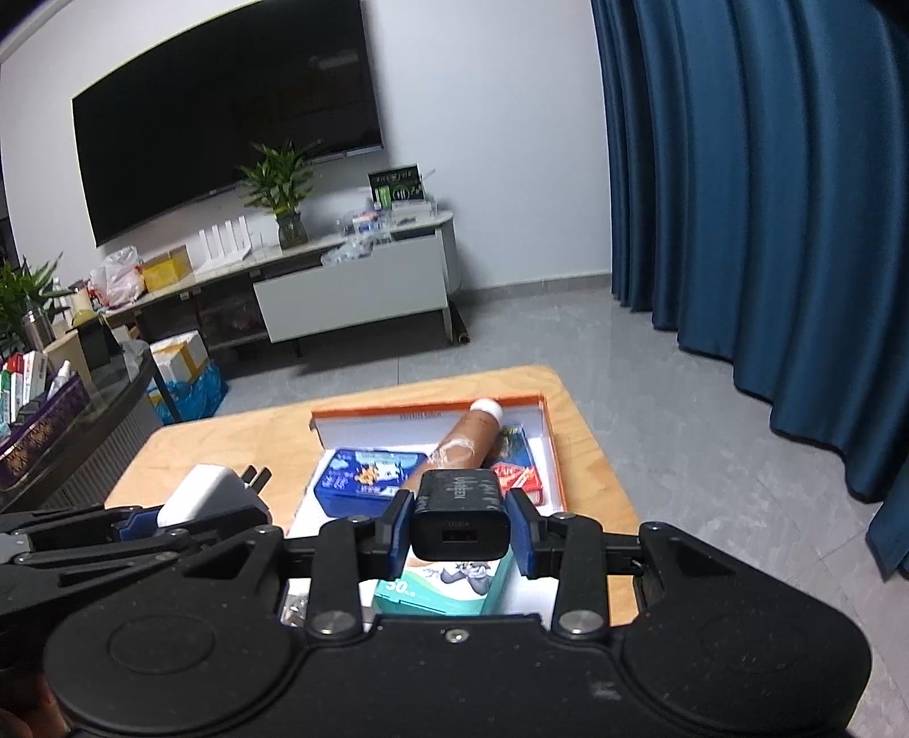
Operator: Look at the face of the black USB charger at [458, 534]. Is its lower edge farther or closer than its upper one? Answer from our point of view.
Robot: Farther.
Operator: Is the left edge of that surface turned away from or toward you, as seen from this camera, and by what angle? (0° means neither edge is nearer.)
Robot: Away by 1 degree.
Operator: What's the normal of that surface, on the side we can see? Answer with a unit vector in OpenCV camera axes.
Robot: x=-0.02, y=0.15, z=-0.99
